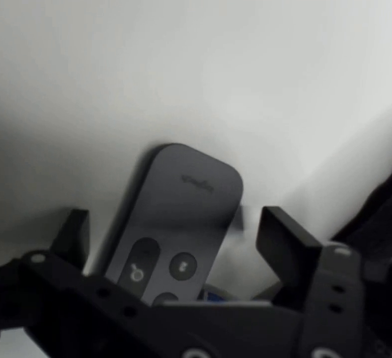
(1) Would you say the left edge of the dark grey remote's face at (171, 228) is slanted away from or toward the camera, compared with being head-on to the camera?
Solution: Toward the camera.
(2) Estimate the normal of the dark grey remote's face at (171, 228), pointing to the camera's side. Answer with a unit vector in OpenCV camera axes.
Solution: [0.42, 0.10, -0.90]
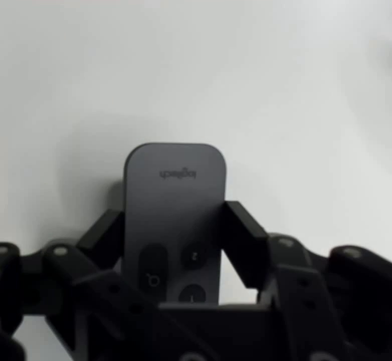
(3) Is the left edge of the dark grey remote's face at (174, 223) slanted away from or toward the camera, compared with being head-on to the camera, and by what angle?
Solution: 17° toward the camera.
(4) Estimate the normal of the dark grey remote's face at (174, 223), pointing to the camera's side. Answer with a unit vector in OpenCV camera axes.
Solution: [0.34, 0.04, -0.94]
